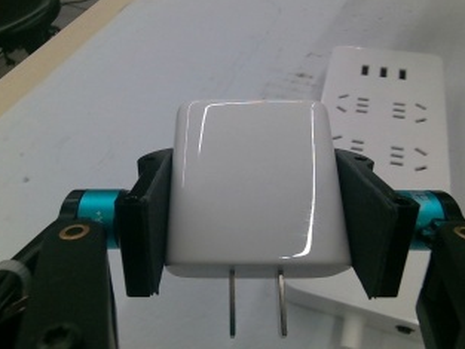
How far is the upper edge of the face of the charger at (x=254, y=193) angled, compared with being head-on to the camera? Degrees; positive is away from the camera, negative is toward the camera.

19

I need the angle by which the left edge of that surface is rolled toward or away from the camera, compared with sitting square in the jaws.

4 degrees away from the camera

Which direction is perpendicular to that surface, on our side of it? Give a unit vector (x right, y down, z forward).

(-0.04, -0.38, -0.92)

